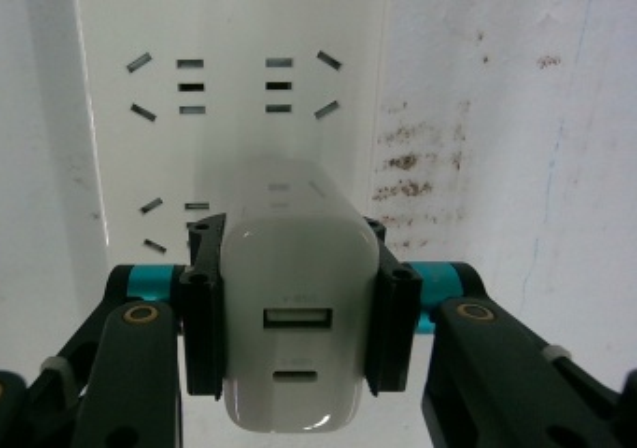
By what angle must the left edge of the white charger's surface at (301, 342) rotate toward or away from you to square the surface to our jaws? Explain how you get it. Normal (right, down, forward): (0.19, 0.30, -0.93)
Line between the fingertips: (0.98, 0.01, 0.19)
Result: 0 degrees.
